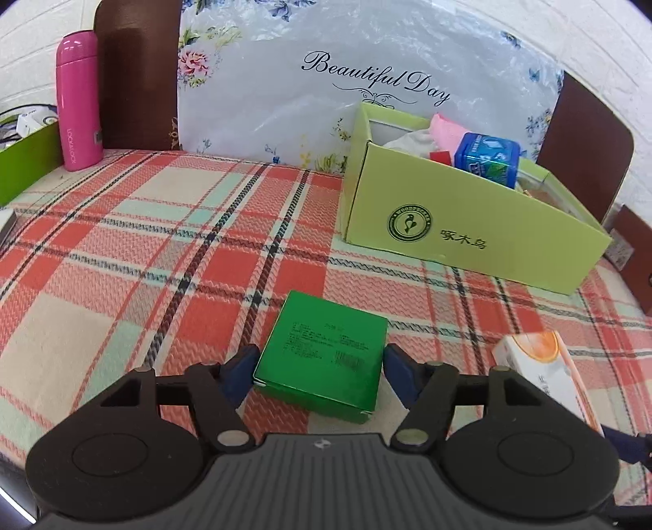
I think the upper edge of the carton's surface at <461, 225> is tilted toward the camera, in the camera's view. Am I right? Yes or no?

yes

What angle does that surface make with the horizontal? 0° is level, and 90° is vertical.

88°

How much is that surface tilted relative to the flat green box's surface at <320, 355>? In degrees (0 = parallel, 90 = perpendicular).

88°

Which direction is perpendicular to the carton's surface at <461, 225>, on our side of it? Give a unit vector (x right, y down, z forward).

[-0.08, 0.68, -0.73]

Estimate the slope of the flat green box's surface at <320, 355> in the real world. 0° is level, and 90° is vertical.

4°

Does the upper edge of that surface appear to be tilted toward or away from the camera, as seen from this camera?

away from the camera

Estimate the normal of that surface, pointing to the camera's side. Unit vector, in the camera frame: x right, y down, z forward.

[0.15, -0.69, -0.70]

